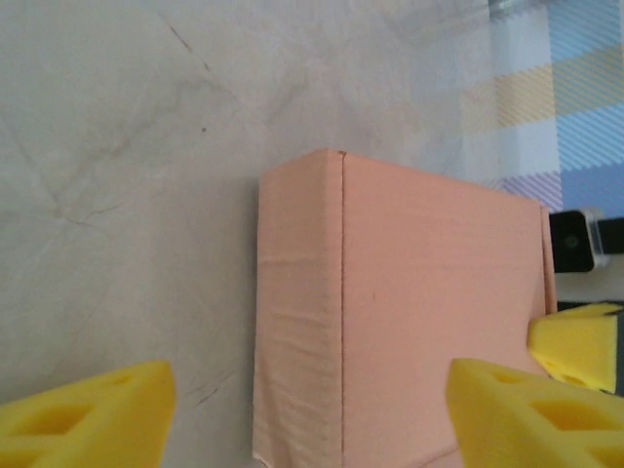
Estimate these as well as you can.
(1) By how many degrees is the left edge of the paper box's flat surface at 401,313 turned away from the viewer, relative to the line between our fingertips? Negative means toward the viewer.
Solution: -39
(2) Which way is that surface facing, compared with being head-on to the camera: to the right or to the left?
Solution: to the right
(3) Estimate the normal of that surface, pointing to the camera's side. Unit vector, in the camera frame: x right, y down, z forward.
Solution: (0.63, -0.07, -0.77)
